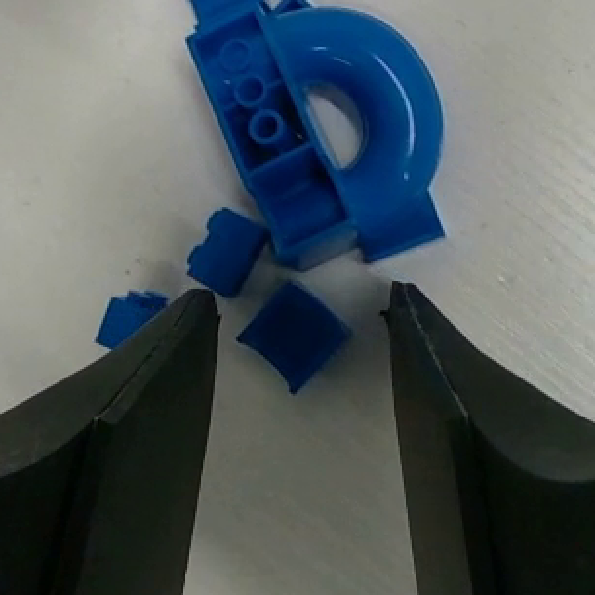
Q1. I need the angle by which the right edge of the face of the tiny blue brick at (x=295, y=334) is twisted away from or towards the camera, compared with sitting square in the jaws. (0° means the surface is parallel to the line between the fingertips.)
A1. 10 deg towards

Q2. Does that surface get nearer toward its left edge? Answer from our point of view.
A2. No

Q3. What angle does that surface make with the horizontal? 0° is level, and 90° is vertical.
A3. 0 deg

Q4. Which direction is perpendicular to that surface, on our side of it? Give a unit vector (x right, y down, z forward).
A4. x=-0.22, y=0.02, z=-0.98

